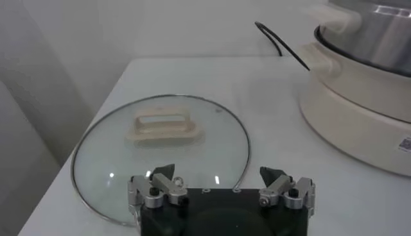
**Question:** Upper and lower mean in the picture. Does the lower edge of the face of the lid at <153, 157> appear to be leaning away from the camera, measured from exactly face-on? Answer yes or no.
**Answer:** No.

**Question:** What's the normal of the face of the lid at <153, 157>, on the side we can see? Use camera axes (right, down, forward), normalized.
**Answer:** (0.01, -0.78, -0.63)

